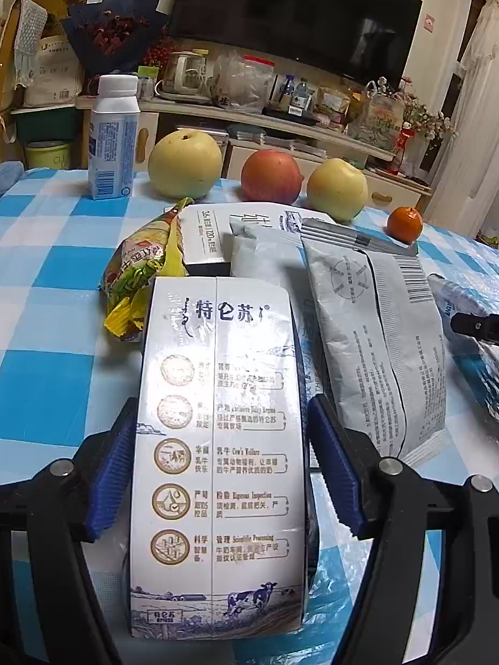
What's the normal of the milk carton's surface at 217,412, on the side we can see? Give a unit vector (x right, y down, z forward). (0.06, -0.47, -0.88)
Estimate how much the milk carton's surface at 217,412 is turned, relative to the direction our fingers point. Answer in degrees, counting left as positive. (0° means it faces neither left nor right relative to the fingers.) 1
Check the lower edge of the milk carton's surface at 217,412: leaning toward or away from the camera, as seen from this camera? Toward the camera.
